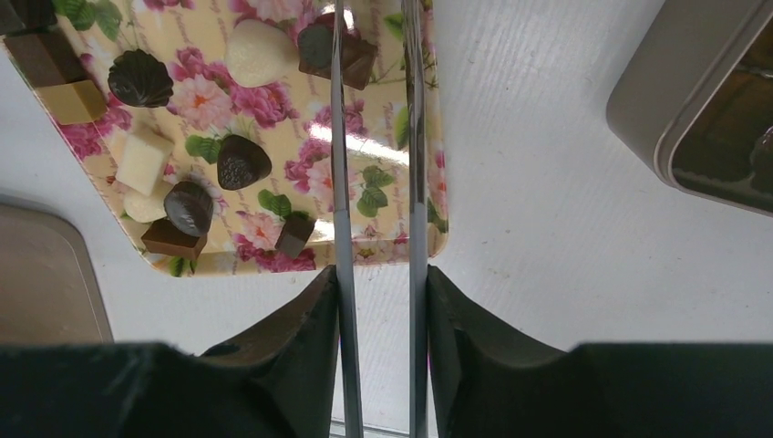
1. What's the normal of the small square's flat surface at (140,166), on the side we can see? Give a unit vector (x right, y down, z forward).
x=-0.10, y=0.58, z=-0.81
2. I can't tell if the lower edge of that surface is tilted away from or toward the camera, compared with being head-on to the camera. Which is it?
away
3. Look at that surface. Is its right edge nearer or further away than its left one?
nearer
